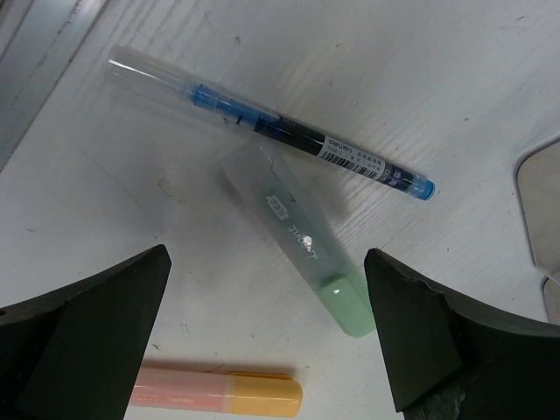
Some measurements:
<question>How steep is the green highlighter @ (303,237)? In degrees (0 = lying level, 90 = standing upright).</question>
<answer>2 degrees.</answer>
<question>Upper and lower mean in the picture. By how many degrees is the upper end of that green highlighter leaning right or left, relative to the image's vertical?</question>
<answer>35 degrees left.</answer>
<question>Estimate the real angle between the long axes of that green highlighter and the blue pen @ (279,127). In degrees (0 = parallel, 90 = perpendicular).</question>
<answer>35 degrees.</answer>
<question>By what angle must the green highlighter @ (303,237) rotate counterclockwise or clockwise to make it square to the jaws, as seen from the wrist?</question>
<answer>Turn it 35 degrees clockwise.</answer>
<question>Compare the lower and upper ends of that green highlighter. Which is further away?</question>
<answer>Lower.</answer>
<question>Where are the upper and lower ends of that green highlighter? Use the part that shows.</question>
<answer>(241,146) and (369,332)</answer>
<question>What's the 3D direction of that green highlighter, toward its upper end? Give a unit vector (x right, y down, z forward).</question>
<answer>x=-0.53, y=-0.76, z=-0.38</answer>
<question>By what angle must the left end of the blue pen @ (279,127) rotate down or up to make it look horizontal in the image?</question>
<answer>Turn it 23 degrees down.</answer>
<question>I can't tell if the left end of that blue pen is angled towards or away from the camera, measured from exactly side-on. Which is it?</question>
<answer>Towards.</answer>
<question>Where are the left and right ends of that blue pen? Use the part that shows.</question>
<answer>(110,57) and (433,193)</answer>
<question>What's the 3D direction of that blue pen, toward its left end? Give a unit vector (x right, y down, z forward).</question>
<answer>x=-0.92, y=-0.34, z=-0.20</answer>
